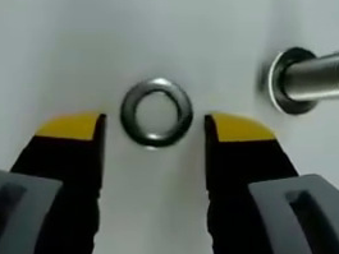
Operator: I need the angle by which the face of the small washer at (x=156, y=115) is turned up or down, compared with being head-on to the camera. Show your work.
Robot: Normal (right, down, forward): (0.09, 0.14, -0.99)
Result: 6 deg down
